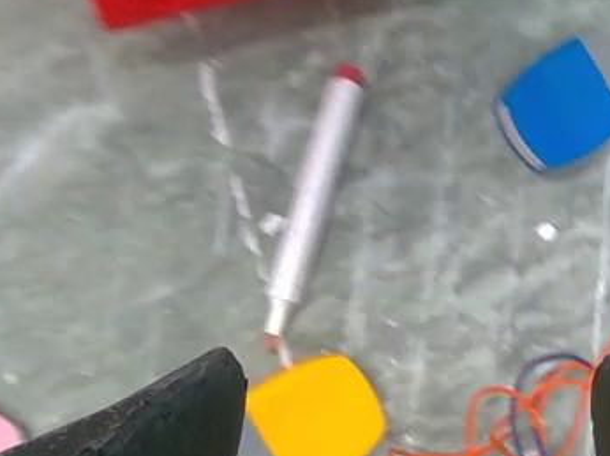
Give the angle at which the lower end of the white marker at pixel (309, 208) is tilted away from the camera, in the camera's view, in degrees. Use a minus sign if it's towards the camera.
-7
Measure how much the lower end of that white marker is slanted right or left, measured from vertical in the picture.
Left by 16°
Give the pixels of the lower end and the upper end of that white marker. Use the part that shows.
(268, 349) and (351, 65)
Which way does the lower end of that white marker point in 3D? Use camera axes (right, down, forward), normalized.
(-0.28, 0.96, -0.10)
